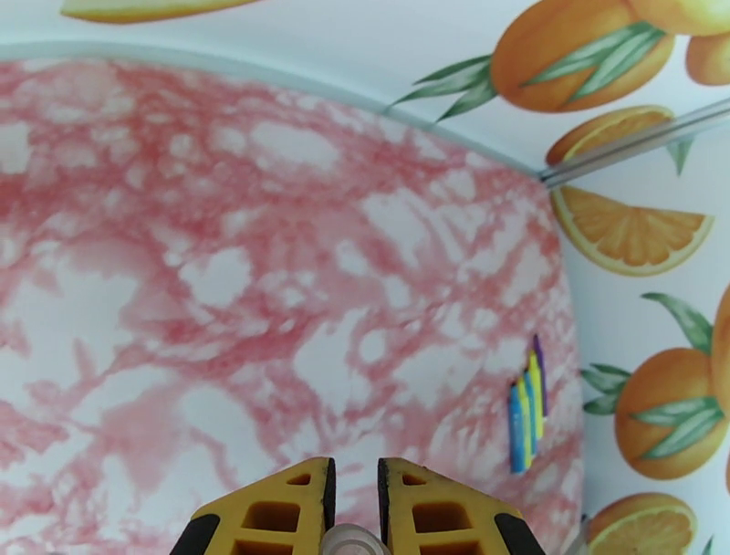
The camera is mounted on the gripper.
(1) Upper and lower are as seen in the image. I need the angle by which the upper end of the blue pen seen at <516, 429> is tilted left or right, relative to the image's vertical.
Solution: 3 deg left
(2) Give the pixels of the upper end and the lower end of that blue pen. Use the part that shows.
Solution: <512, 383> and <518, 473>
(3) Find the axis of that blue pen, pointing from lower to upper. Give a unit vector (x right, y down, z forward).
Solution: (-0.13, -0.98, 0.17)
